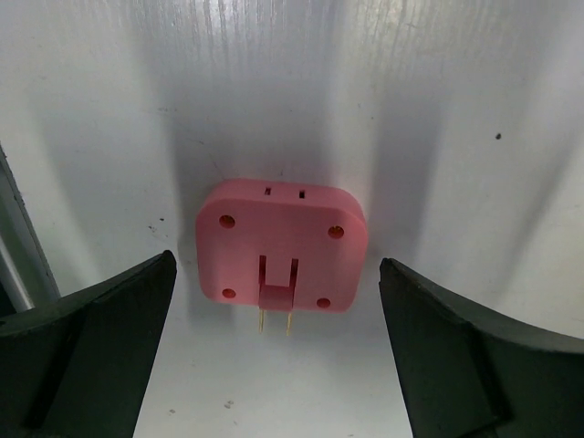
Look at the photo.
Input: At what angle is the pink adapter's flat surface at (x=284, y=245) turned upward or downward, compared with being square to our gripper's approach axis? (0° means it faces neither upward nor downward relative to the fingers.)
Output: 18° up.
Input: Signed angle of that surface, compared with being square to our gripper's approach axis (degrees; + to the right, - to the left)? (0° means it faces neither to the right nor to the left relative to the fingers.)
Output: -2
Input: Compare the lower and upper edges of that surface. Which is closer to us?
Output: Upper.
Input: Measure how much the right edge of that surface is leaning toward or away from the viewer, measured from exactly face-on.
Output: 4° toward.
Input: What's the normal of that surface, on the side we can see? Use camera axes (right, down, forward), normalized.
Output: x=-0.04, y=0.54, z=-0.84
